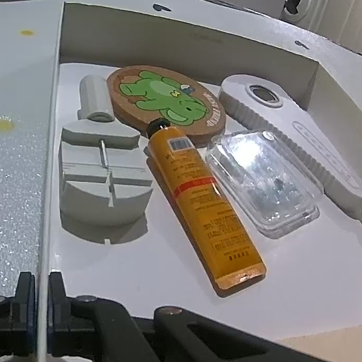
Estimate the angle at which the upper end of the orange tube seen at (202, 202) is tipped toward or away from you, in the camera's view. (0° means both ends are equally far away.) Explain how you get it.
Ends: upper (155, 119); lower (243, 286)
Axis, lower to upper (right, down, forward): x=-0.44, y=-0.80, z=0.41
Result: away from me by 21°

